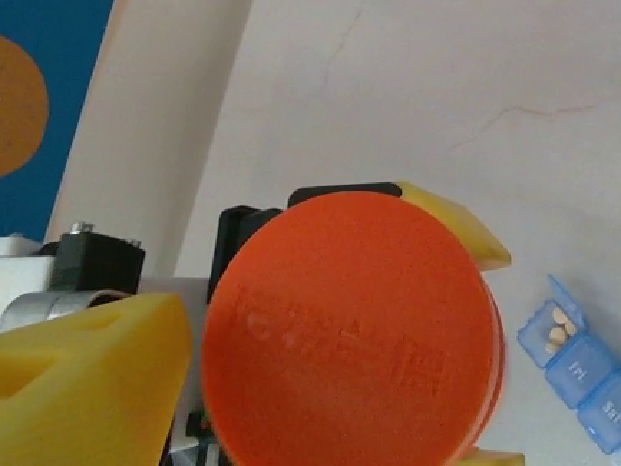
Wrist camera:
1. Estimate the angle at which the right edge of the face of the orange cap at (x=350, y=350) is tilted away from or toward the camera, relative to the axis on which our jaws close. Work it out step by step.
Normal (right, down, forward): [-0.30, -0.25, -0.92]
Line between the fingertips: [0.98, 0.02, -0.20]
Result: 7° toward the camera
